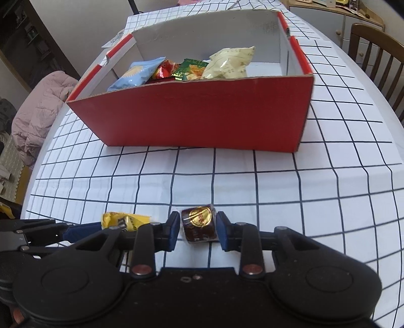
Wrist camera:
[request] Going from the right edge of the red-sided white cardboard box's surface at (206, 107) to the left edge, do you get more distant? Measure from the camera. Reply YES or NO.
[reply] YES
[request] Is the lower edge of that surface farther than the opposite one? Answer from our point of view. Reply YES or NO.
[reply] YES
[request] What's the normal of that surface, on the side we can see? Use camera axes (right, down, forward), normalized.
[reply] [-0.18, 0.90, -0.39]
